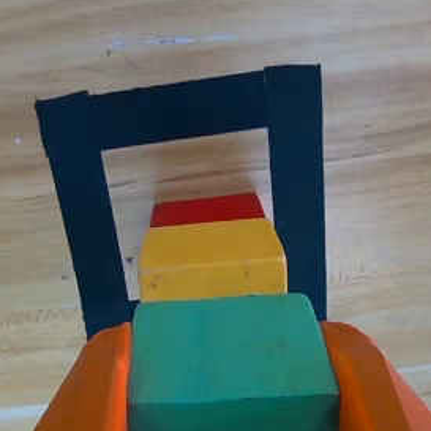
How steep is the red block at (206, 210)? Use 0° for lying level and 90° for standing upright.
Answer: 1 degree
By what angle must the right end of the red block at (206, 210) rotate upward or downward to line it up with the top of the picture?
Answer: Turn it down by 6 degrees
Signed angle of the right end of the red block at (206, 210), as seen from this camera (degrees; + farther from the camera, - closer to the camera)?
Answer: -2
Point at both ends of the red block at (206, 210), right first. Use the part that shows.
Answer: (263, 203) and (149, 216)
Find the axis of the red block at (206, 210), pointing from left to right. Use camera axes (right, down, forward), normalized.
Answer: [0.99, -0.10, -0.02]
